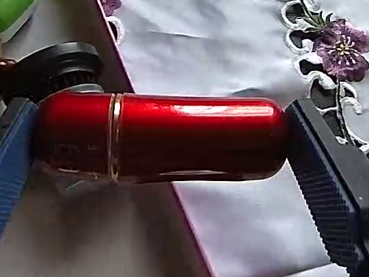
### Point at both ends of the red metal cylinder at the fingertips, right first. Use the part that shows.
x=287, y=139 and x=33, y=130

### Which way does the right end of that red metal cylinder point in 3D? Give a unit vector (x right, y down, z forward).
[1.00, 0.03, 0.09]

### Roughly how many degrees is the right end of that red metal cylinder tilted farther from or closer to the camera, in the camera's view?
farther by 2 deg

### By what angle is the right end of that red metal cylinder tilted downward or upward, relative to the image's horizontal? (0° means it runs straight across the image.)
down by 2 deg

